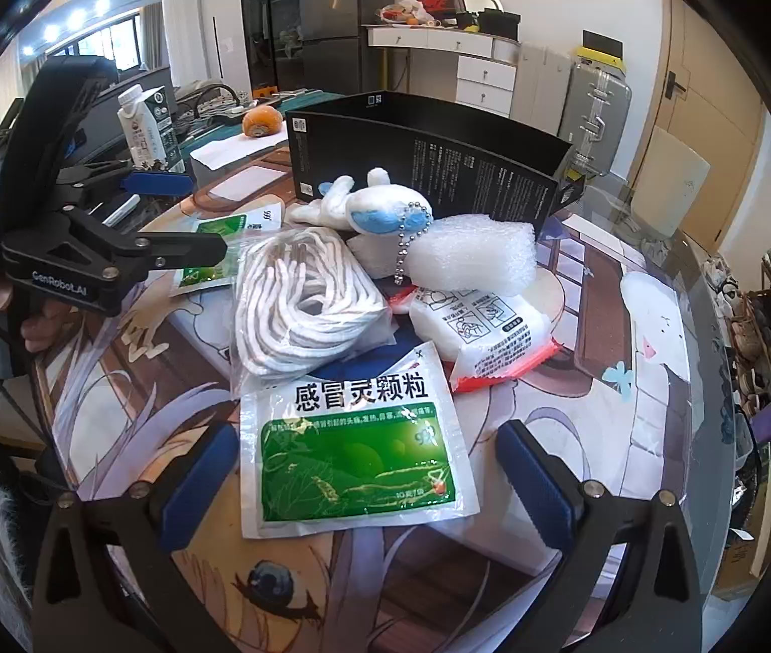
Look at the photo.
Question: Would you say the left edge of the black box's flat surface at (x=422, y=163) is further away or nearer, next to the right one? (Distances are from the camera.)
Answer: Further away

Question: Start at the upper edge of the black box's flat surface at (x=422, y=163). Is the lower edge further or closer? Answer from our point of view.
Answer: Further

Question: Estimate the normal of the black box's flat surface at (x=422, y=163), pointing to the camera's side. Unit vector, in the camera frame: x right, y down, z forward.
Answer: [-0.59, 0.60, -0.54]

